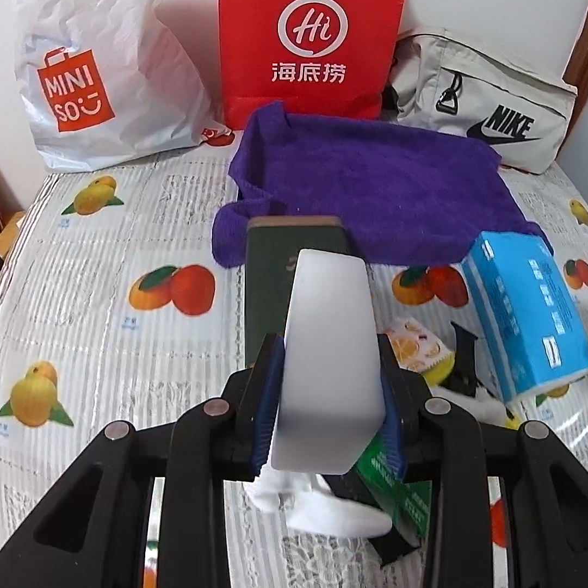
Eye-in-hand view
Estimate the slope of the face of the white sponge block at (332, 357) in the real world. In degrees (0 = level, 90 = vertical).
8 degrees

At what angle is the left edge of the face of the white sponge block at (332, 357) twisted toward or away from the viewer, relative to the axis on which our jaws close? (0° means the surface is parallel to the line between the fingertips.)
toward by 3 degrees

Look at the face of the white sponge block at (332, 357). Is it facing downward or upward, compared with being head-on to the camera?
up

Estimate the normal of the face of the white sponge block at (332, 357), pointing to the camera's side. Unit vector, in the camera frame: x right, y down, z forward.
[-0.01, -0.60, -0.80]

